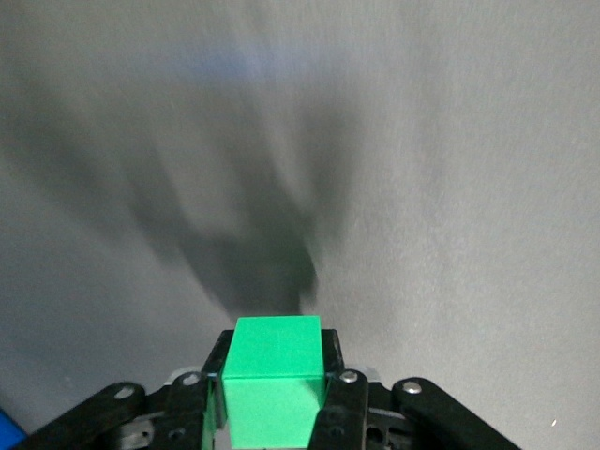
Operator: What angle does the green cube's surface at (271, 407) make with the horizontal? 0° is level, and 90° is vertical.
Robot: 7°
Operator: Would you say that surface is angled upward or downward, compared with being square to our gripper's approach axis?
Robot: down
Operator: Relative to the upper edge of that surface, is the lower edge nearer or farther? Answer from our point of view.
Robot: farther
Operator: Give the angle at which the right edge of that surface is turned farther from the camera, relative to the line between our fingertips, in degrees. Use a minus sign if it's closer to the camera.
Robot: 2
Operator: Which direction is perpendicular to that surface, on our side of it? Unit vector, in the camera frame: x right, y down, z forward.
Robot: [0.02, 0.35, -0.94]
